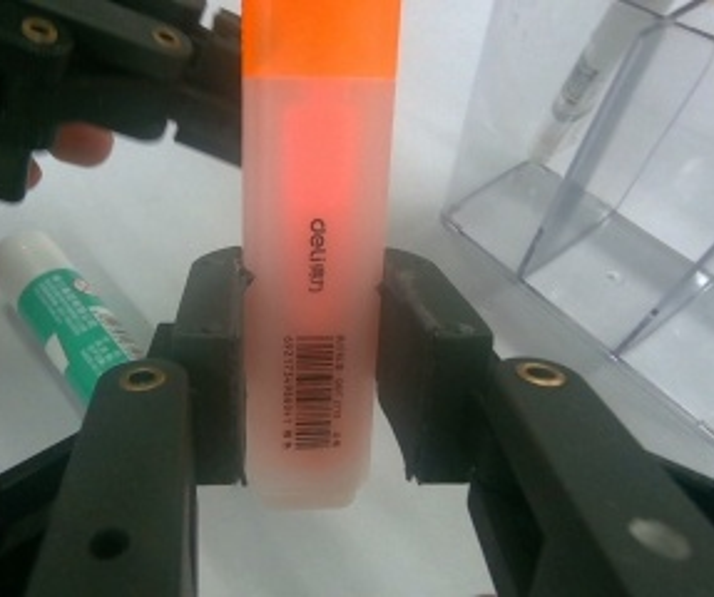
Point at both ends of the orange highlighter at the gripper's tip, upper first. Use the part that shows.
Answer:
(318,0) and (308,508)
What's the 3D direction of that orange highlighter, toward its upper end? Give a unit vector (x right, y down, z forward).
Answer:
(0.04, -0.97, -0.23)
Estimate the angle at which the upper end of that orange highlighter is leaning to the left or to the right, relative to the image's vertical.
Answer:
1° to the right
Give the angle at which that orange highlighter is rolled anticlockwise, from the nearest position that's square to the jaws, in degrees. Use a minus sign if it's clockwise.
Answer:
0
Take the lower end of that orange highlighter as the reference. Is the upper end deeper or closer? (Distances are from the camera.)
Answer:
closer
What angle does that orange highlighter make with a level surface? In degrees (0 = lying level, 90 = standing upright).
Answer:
48°
